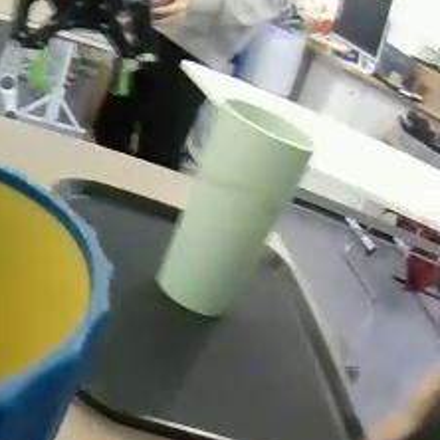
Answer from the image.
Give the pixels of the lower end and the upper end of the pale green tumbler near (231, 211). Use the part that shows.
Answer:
(185, 308) and (272, 113)
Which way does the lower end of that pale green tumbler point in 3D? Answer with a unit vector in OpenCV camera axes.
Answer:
x=-0.40, y=0.83, z=0.40
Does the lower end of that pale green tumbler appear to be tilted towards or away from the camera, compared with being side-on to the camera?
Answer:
Away
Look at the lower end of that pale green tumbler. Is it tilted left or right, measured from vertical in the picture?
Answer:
Left
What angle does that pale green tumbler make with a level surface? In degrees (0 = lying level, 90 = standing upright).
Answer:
86 deg
